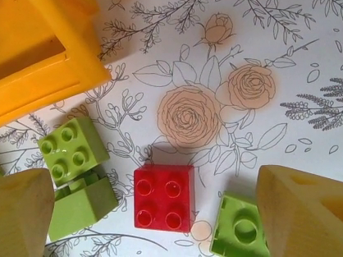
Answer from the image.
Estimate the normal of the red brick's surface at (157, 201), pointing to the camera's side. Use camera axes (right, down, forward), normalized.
[-0.23, 0.04, -0.97]
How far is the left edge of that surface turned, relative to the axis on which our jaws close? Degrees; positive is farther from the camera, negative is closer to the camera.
17
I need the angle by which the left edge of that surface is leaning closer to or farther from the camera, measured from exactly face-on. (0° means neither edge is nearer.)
16° farther.
